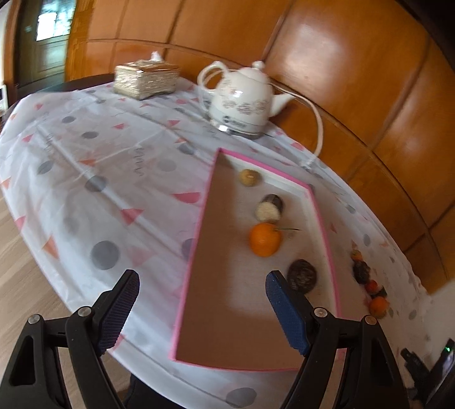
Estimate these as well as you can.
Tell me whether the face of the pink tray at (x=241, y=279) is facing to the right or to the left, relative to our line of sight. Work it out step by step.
Normal (right, down, forward): (0.38, -0.65, -0.66)
Result: right
